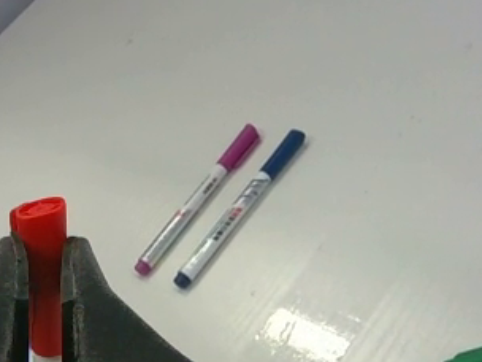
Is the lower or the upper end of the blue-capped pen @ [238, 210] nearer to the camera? The lower end
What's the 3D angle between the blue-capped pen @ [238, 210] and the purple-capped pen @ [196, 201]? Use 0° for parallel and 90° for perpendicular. 0°
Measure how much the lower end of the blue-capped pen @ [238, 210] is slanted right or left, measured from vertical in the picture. 38° left
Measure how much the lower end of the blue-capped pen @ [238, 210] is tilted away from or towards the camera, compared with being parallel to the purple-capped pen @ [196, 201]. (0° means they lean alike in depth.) 0°
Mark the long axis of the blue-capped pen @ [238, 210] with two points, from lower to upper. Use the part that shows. [178, 286] and [300, 131]
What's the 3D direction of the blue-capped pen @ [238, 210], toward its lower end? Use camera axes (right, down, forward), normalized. x=-0.56, y=0.73, z=-0.40
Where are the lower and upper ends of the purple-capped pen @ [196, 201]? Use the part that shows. [137, 272] and [256, 128]
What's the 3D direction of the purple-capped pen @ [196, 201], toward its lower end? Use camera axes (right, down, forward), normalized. x=-0.56, y=0.72, z=-0.40
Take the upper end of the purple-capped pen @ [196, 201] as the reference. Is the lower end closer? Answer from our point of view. Yep
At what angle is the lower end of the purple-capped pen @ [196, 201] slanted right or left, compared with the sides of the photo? 39° left
